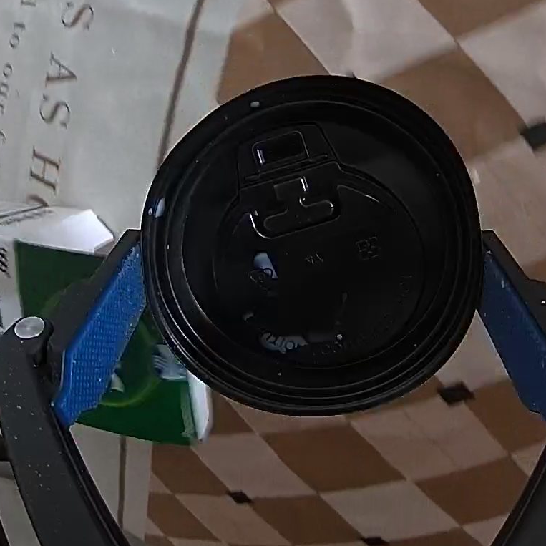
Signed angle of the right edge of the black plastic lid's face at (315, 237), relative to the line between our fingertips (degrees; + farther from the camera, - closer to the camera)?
-2
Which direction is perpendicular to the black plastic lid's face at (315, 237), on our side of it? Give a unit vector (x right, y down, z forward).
(-0.11, 0.12, -0.99)
